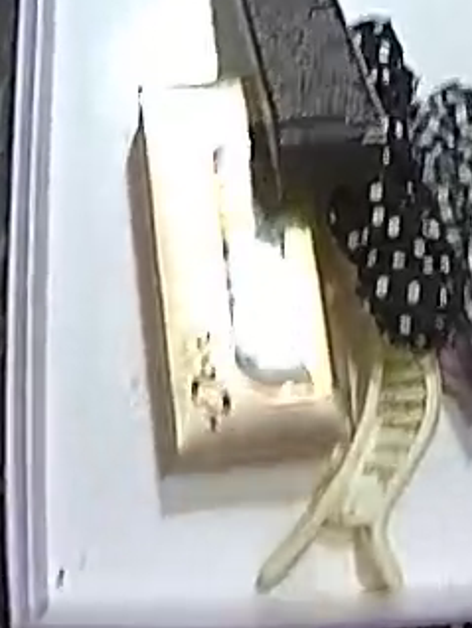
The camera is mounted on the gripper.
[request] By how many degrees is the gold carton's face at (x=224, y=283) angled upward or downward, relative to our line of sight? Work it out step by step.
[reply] Normal (right, down, forward): [0.05, -0.12, -0.99]
Result: 8 degrees up
